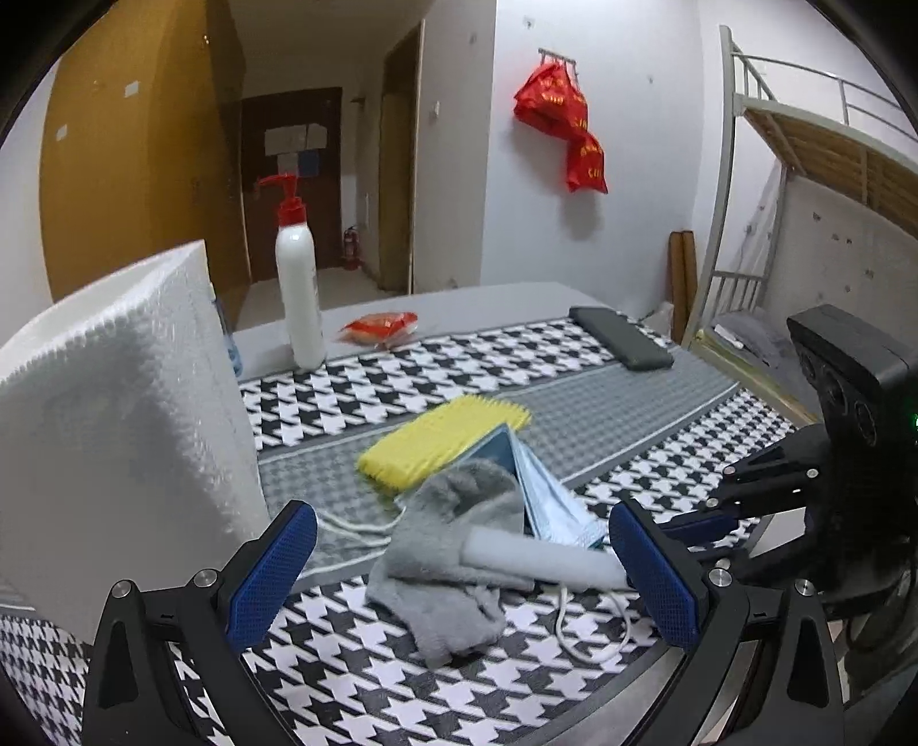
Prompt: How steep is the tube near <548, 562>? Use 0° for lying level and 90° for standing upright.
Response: 8 degrees

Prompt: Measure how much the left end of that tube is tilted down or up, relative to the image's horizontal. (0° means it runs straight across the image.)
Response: 12 degrees up

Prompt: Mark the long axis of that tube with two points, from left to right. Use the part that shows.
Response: <464, 541> and <633, 577>

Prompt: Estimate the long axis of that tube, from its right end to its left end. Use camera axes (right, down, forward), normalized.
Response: x=-0.96, y=-0.27, z=0.10

